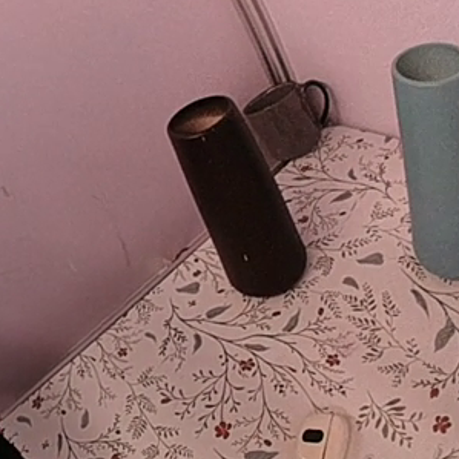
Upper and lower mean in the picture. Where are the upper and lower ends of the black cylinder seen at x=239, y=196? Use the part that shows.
x=196, y=100 and x=276, y=295

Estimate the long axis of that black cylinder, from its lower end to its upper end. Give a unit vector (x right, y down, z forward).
(-0.32, -0.76, -0.56)

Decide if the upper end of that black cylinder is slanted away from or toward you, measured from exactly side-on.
Toward

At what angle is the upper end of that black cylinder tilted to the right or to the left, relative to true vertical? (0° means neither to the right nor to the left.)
2° right

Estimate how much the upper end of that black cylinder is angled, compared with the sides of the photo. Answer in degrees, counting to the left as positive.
22

